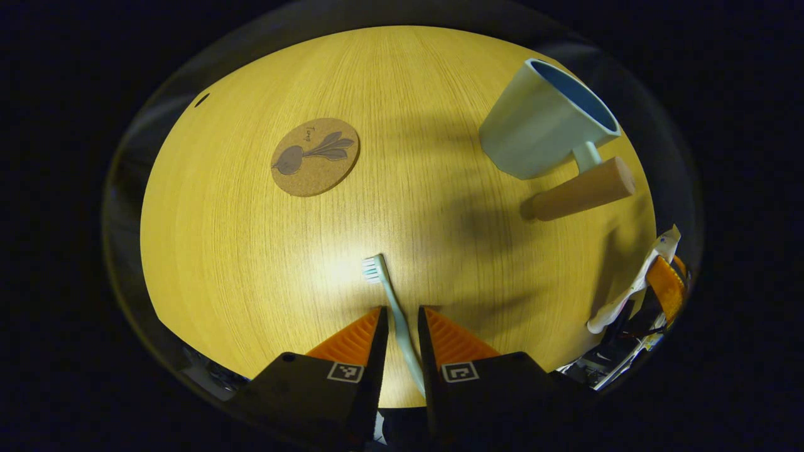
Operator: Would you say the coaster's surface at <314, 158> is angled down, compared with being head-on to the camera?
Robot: No
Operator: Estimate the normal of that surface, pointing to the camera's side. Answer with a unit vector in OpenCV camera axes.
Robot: [0.03, -0.11, -0.99]
